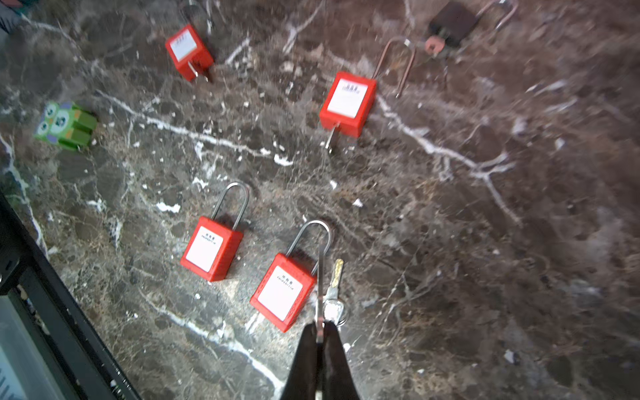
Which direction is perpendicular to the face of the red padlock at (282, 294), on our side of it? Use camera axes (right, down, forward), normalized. (-0.19, -0.23, -0.95)
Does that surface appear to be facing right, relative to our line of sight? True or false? false
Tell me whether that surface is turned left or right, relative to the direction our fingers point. left
